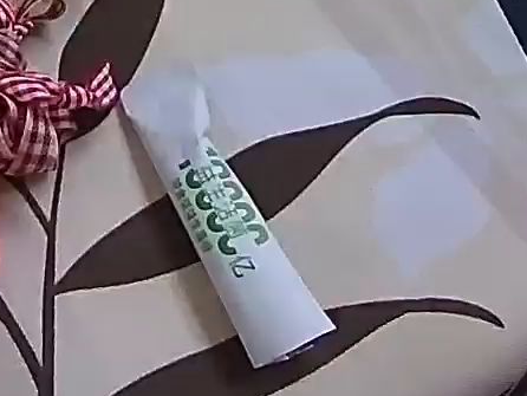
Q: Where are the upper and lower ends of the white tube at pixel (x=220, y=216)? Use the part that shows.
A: (x=145, y=75) and (x=299, y=351)
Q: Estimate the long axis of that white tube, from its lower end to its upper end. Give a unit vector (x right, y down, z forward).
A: x=-0.45, y=-0.80, z=0.39
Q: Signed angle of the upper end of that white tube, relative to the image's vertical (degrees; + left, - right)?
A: 29
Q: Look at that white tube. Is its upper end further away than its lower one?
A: yes
